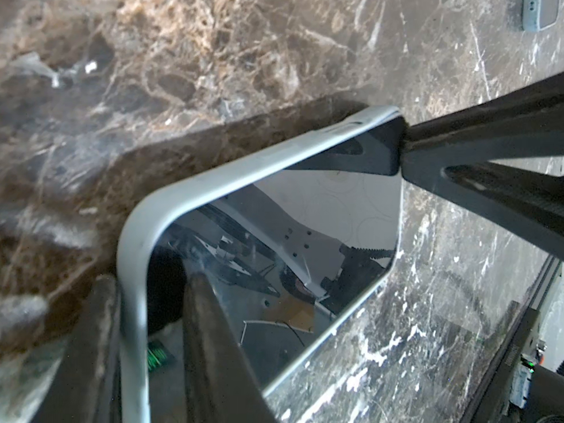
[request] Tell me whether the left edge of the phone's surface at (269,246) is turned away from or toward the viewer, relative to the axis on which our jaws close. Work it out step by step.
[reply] Normal (right, down, forward): (0.81, 0.27, -0.52)
Line between the fingertips: (0.95, -0.05, 0.32)
Result: toward the viewer
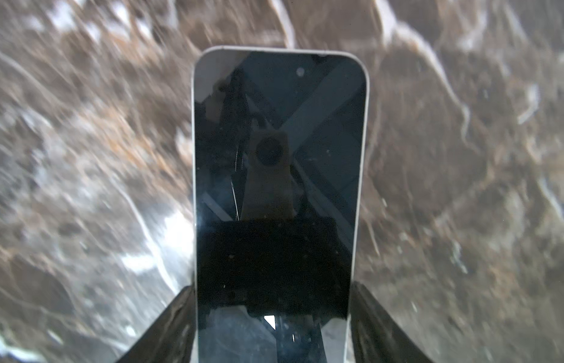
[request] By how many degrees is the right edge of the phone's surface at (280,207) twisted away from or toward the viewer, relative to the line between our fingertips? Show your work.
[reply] Normal (right, down, forward): (0.12, 0.12, -0.99)
Line between the fingertips: (1.00, 0.00, 0.05)
Result: away from the viewer by 4 deg
